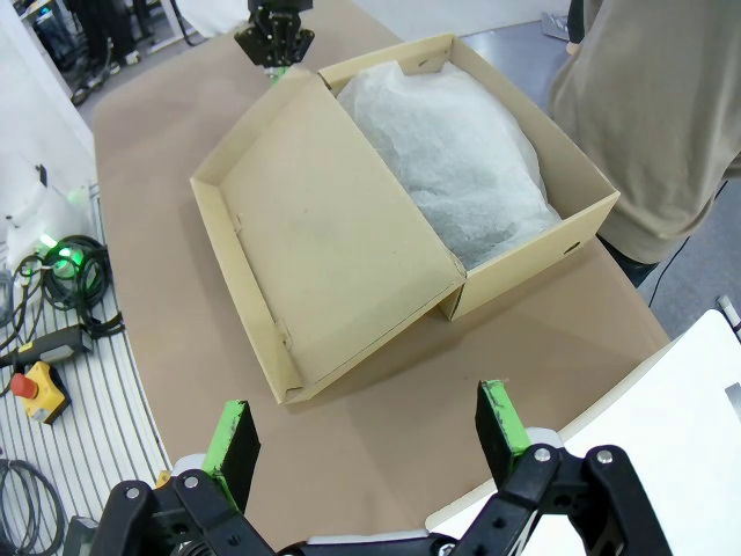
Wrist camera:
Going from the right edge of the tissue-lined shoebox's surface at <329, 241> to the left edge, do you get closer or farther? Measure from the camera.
Farther.

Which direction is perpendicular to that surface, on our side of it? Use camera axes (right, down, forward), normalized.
(-0.58, -0.06, -0.81)

